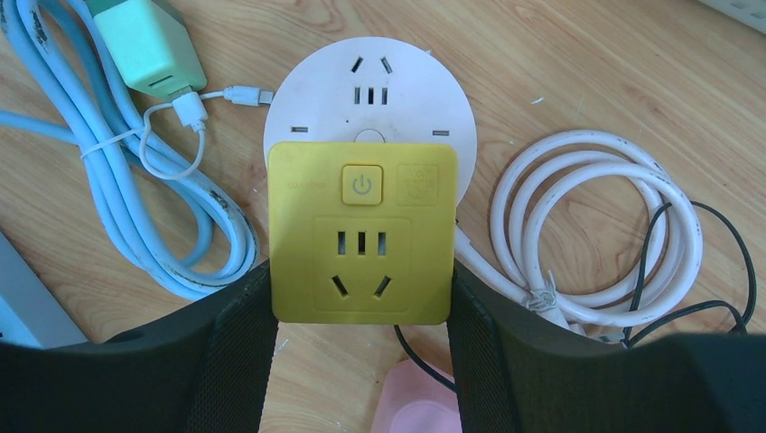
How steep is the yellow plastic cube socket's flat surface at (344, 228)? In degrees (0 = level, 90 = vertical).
3°.
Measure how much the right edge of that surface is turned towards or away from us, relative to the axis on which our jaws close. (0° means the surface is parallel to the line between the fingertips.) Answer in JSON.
{"direction": "towards", "degrees": 1}
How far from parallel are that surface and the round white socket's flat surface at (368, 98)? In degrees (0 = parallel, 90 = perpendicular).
3°.
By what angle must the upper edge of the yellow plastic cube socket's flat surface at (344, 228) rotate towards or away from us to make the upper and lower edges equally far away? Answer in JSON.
{"turn": "away", "degrees": 8}
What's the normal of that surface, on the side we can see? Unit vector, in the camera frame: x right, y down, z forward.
[0.00, 0.10, -0.99]
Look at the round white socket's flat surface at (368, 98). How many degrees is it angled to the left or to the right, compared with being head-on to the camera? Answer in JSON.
{"direction": "left", "degrees": 2}
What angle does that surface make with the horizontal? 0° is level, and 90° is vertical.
1°.
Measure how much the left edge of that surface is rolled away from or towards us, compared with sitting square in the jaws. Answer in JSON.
{"direction": "none", "degrees": 0}
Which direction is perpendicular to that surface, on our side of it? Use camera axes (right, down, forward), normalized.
[0.01, 0.06, -1.00]
